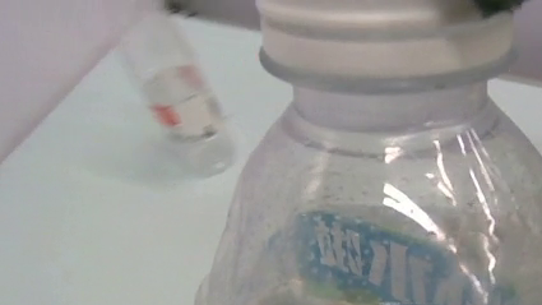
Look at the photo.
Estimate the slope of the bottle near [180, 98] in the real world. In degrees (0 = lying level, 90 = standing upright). 85 degrees
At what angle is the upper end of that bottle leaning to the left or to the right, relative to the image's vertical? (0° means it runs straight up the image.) Left by 26 degrees
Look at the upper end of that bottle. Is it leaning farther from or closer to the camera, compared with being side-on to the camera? Closer
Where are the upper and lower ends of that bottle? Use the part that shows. [137, 9] and [216, 173]
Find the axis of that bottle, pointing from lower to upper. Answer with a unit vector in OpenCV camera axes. (-0.24, -0.75, -0.62)
